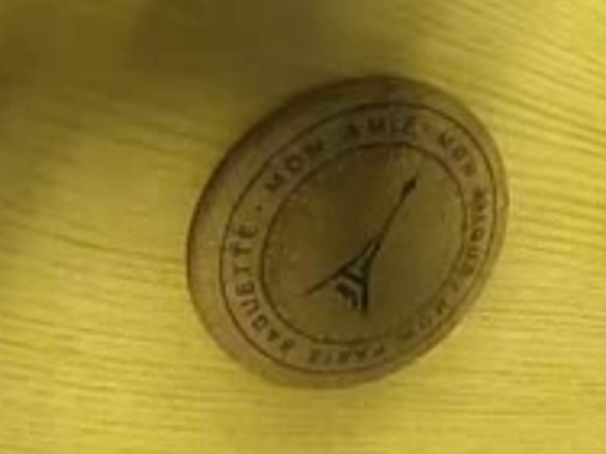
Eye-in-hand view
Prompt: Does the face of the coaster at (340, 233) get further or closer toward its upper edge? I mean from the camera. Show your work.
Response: Normal (right, down, forward): x=0.45, y=0.42, z=-0.79
Result: Closer

